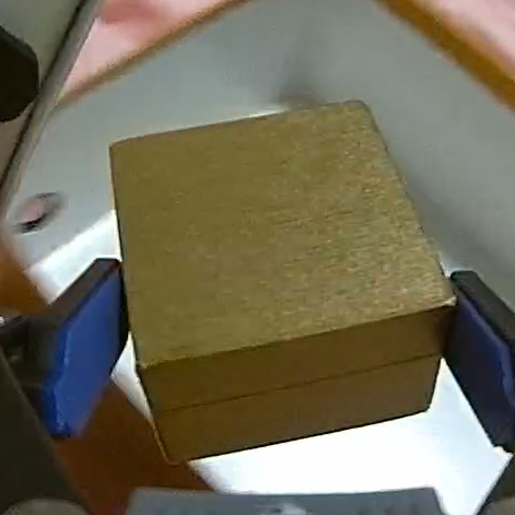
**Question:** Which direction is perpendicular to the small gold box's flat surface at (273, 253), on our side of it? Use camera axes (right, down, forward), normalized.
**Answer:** (-0.07, -0.61, -0.79)

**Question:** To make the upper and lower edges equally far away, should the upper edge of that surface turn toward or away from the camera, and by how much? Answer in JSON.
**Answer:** {"turn": "toward", "degrees": 38}

